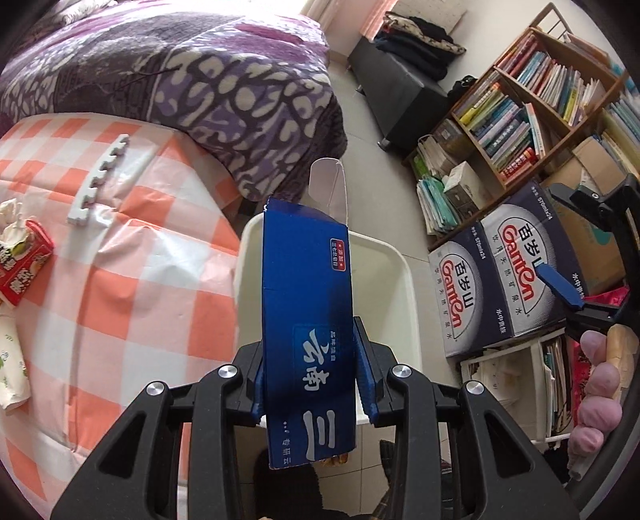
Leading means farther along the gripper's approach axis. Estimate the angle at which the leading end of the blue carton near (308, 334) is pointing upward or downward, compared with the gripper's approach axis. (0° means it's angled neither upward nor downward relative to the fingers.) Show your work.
Ends: upper (305, 198); lower (313, 468)
Axis, lower to upper (right, down, forward): x=-0.04, y=-0.96, z=0.28
Fingers: x=-0.03, y=-0.25, z=0.97
Result: up by 60°
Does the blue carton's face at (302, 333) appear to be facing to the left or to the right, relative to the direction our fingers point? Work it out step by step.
Normal (right, down, forward): x=0.44, y=-0.27, z=-0.85
Fingers: x=-0.03, y=-0.25, z=0.97
Result: right
